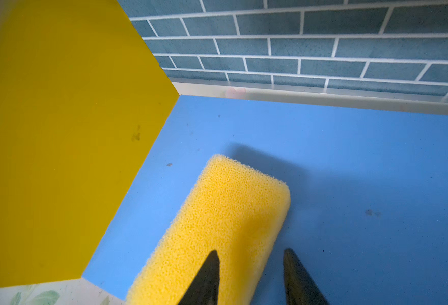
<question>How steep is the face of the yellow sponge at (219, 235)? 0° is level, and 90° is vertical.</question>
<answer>2°</answer>
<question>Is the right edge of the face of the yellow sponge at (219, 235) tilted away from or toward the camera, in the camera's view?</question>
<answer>toward</answer>
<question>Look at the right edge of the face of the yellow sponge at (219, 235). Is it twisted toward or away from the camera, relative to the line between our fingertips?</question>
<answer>toward</answer>
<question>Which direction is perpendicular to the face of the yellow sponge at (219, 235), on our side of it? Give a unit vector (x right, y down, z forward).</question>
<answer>x=-0.29, y=-0.47, z=-0.83</answer>
